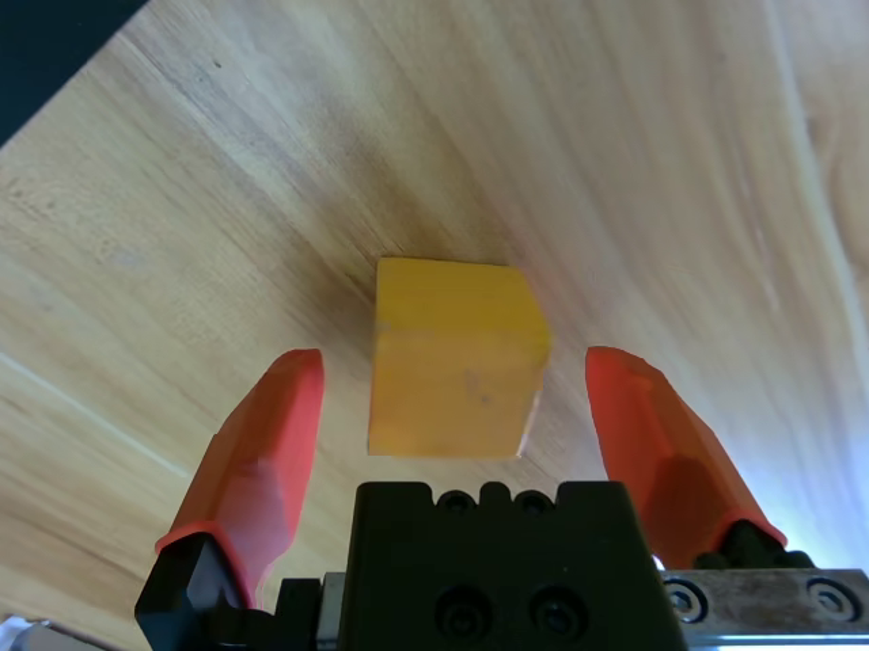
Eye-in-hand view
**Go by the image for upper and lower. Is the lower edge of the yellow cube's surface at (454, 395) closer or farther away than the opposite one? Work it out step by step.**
Normal (right, down, forward): [0.10, 0.51, -0.85]
Result: Farther away

